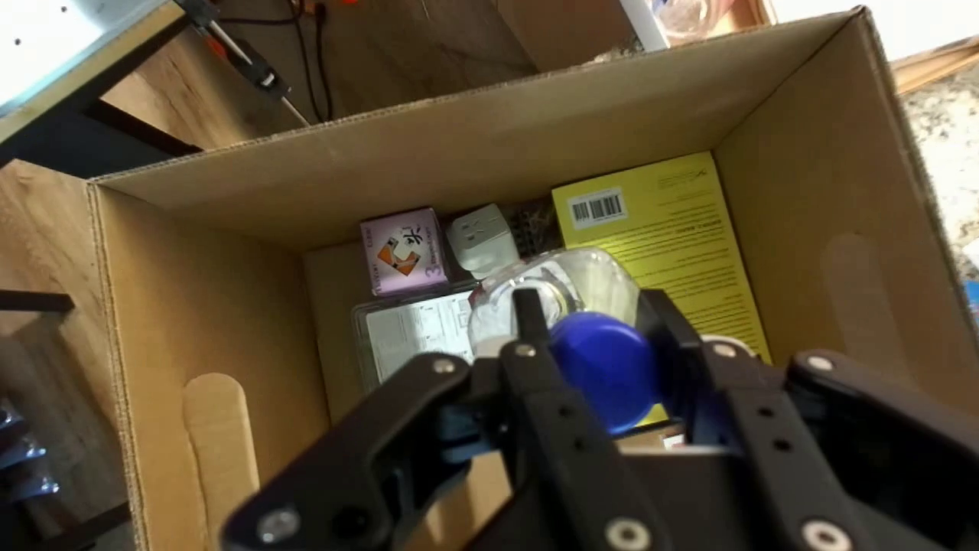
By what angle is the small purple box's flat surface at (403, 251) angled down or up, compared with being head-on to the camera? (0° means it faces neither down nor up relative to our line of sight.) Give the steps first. Normal (right, down, forward): (-0.02, -0.10, -0.99)
Result: up by 9°
